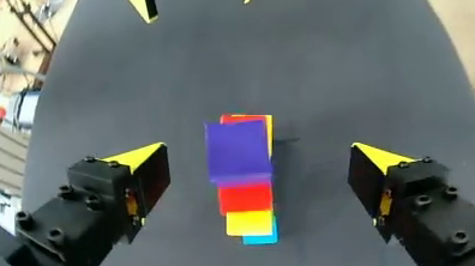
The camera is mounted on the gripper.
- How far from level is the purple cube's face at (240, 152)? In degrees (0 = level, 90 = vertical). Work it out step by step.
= Normal (right, down, forward): x=-0.16, y=-0.44, z=-0.88
Up: x=-0.11, y=-0.29, z=-0.95
Result: 10°
